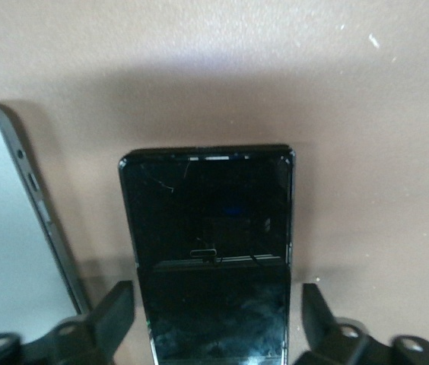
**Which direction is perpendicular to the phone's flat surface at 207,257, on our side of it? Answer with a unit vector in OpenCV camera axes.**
[-0.06, 0.33, -0.94]

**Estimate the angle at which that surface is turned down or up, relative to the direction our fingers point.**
Down by 13°.

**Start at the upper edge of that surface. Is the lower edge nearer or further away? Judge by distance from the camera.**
Further away.

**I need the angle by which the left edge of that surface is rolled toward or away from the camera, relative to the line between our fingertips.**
Toward the camera by 1°.

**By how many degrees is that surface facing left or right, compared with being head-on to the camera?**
Left by 5°.

